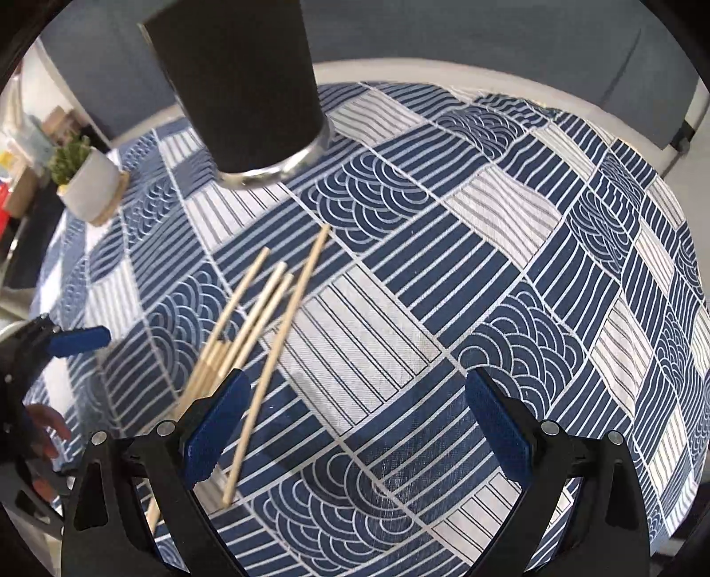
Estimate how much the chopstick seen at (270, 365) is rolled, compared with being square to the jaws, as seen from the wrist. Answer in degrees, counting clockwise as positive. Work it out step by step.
Ends: upper (328, 224); lower (224, 506)
Axis, lower to upper (right, down, forward): (0.32, -0.89, 0.33)
Fingers: (-0.01, -0.23, 0.97)
Result: 22
